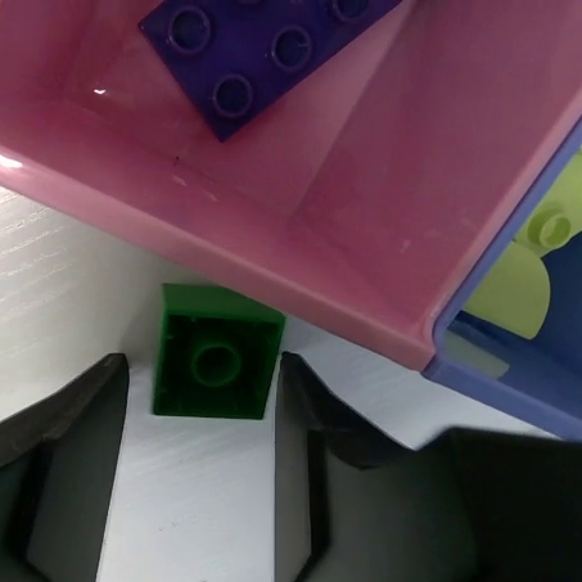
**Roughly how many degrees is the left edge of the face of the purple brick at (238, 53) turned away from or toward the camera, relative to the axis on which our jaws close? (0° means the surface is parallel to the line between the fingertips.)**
3° toward.

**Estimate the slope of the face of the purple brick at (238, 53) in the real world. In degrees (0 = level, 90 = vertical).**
4°.

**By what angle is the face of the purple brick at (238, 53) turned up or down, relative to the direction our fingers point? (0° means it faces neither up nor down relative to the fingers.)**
26° up.

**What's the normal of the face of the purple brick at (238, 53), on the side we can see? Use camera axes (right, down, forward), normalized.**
[0.19, 0.37, -0.91]

